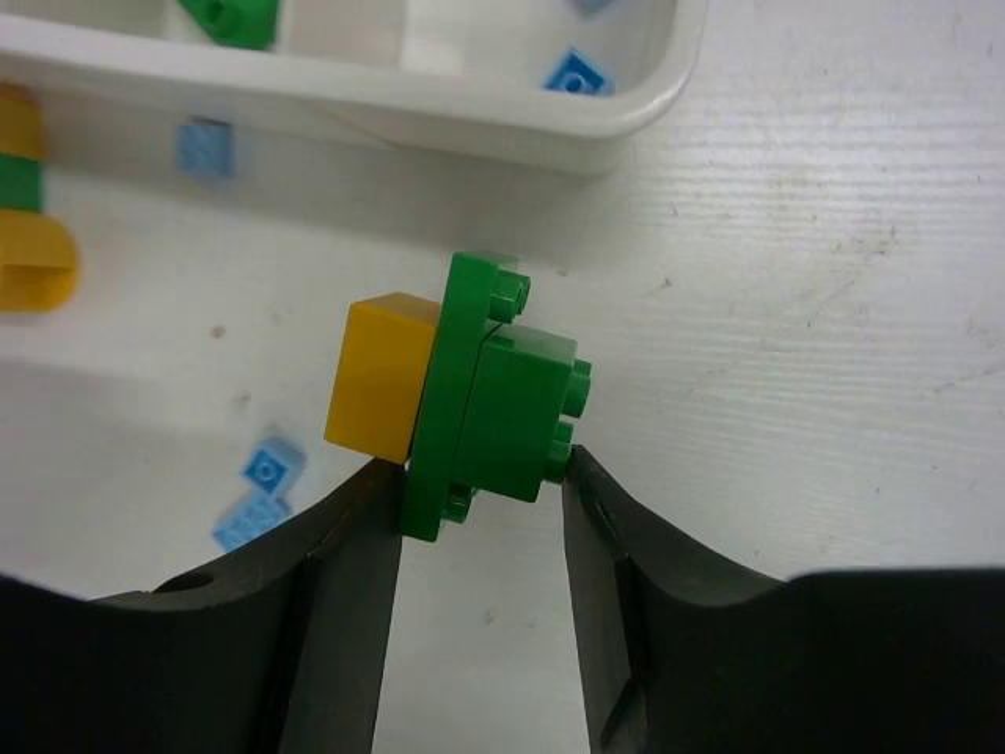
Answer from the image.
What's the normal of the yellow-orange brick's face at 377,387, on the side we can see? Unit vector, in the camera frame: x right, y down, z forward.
[-0.13, 0.20, -0.97]
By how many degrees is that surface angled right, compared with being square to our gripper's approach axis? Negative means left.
-9
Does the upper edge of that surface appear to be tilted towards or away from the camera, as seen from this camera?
towards the camera
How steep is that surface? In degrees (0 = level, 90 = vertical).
6°
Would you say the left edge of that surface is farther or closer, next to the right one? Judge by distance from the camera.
farther
